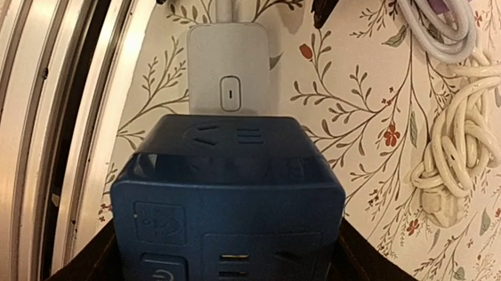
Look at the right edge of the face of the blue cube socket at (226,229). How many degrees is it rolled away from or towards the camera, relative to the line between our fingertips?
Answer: Towards by 1°
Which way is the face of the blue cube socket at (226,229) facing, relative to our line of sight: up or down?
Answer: Down
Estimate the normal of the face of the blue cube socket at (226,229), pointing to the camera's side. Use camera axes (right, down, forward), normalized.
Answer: [0.07, 0.30, -0.95]
